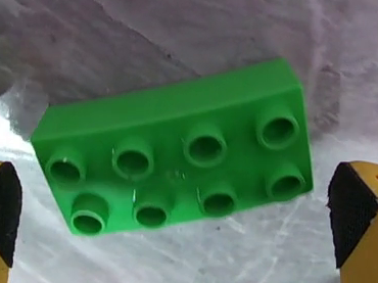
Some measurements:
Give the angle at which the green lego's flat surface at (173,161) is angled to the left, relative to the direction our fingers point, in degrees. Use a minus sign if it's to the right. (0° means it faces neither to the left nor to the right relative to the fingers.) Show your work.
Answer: Normal (right, down, forward): [0.02, 0.45, -0.89]
Fingers: [-0.03, -0.76, 0.65]
Result: 1
